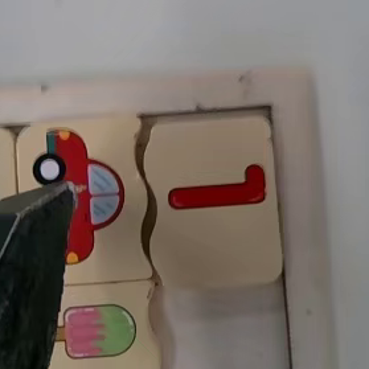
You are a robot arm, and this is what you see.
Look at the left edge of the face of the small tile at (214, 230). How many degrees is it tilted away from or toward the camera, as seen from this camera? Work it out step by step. Normal (right, down, forward): x=0.00, y=-0.01, z=-1.00
Result: 3 deg toward the camera.
